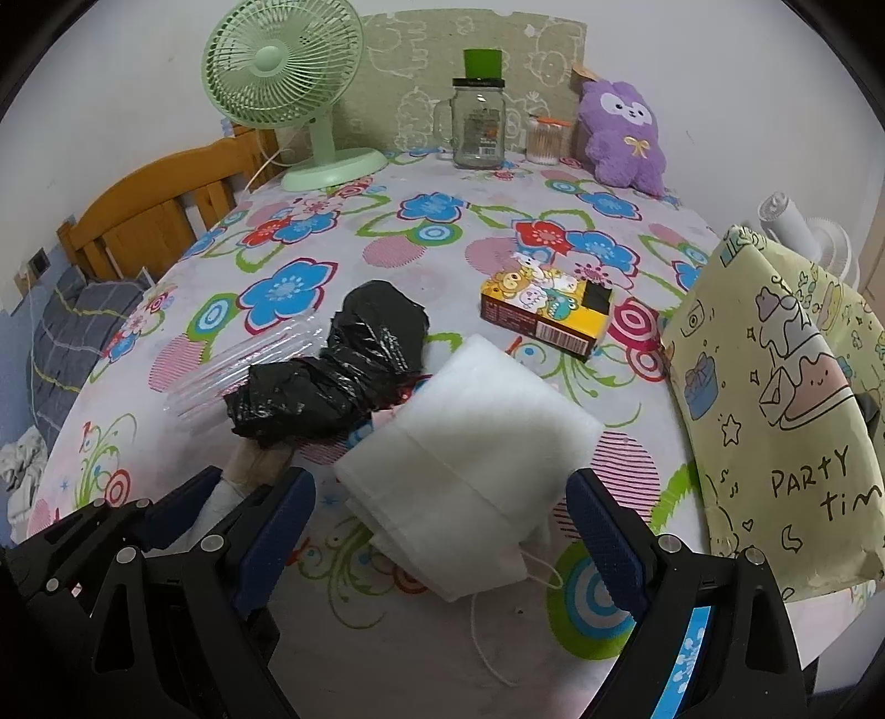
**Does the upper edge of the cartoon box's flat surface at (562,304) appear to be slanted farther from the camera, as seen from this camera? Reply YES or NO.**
YES

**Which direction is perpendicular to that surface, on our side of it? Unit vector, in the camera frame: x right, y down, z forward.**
(-0.03, -0.64, -0.77)

